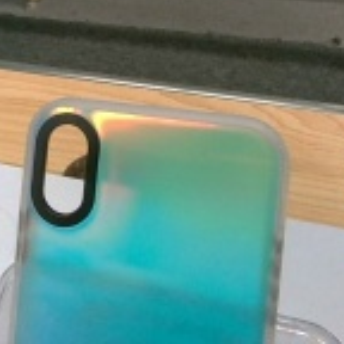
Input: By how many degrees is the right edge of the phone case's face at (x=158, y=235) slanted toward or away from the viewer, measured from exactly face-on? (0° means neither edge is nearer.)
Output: 4 degrees toward the viewer
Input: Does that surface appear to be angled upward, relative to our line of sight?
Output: no
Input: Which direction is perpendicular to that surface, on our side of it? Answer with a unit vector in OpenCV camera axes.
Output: [-0.04, 0.19, -0.98]
